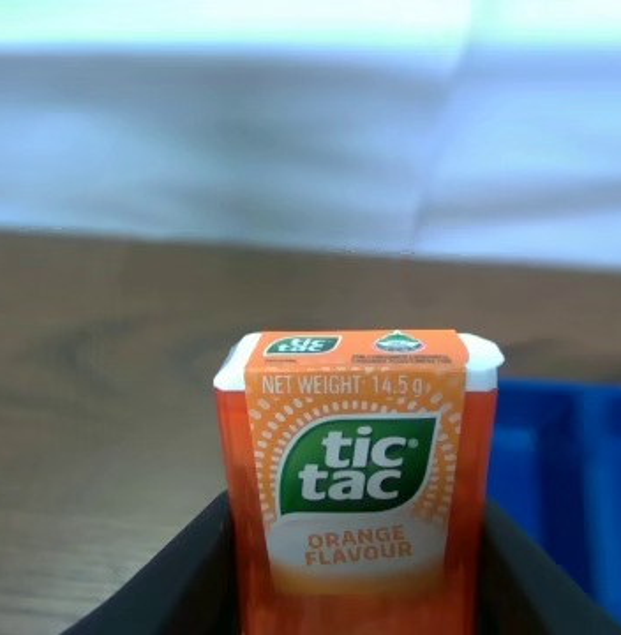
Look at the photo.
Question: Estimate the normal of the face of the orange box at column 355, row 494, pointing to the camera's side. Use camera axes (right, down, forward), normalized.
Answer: [-0.05, 0.29, -0.95]

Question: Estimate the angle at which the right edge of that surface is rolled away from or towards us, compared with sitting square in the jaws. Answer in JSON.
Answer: {"direction": "away", "degrees": 4}

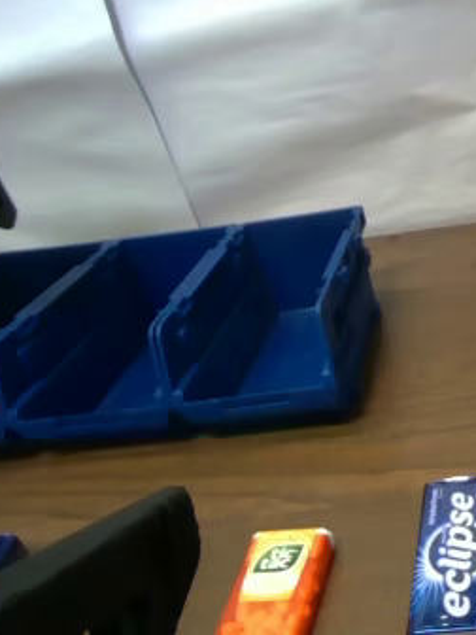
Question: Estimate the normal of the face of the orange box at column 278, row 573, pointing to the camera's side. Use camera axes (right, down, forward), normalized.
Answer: [-0.29, -0.84, -0.47]

